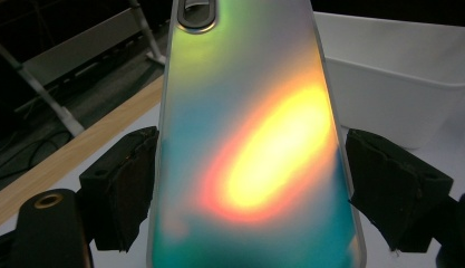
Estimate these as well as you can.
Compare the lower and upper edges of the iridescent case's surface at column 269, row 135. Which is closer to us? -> The lower edge.
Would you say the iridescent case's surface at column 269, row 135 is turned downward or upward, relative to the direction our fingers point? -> Upward.
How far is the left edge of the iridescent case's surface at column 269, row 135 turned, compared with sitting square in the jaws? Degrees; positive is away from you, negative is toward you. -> 4
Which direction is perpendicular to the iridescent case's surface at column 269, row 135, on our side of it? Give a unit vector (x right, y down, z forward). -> [-0.06, -0.25, -0.97]
